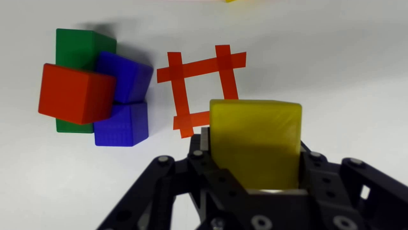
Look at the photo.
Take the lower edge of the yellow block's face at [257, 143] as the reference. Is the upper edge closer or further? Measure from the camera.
closer
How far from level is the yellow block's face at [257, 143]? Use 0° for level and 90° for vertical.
6 deg
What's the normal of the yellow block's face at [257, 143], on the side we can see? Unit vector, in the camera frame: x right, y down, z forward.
[-0.04, 0.10, -0.99]
